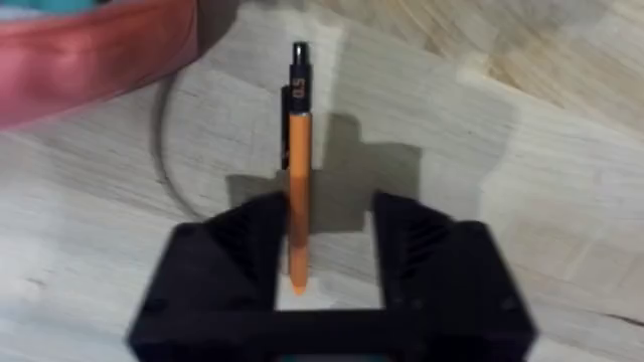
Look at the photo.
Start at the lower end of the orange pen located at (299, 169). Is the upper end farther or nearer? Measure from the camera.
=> nearer
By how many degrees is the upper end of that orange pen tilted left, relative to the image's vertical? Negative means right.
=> 0
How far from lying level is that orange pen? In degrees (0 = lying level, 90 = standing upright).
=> 0°
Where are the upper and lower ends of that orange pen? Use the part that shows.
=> (299, 42) and (298, 294)
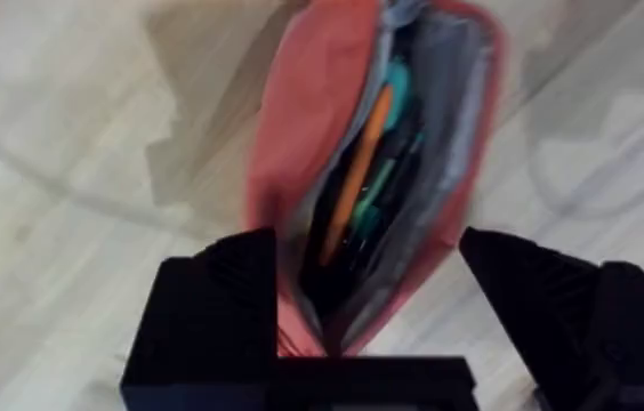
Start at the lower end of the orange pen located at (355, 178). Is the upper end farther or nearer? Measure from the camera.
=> nearer
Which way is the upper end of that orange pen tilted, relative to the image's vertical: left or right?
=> right
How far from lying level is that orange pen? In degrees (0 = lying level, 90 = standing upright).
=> 2°
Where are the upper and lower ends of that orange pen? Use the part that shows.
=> (389, 86) and (323, 265)
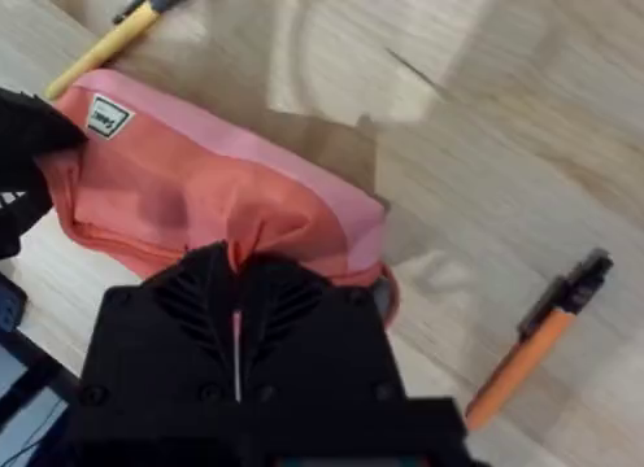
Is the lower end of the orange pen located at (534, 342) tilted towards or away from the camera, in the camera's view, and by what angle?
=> 35° away from the camera
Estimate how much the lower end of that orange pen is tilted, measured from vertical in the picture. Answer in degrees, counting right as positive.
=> -38
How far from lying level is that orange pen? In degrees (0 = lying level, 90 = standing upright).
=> 1°
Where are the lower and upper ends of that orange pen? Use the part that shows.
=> (467, 427) and (605, 251)
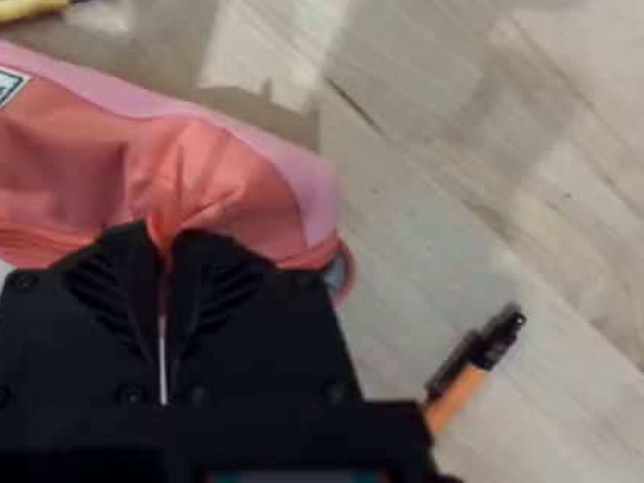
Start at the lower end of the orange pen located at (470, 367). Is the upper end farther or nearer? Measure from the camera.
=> nearer
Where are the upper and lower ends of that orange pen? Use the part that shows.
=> (519, 310) and (422, 424)
